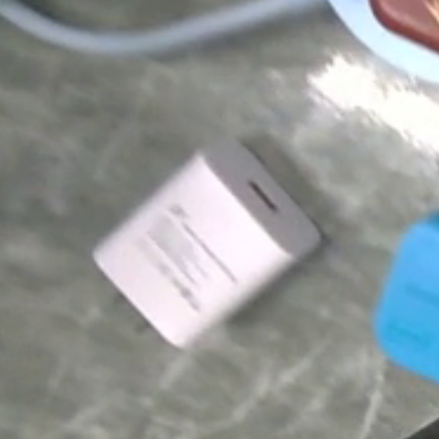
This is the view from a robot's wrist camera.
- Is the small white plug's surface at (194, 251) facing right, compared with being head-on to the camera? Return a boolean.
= false
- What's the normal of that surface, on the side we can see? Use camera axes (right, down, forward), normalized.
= x=-0.52, y=0.25, z=-0.82
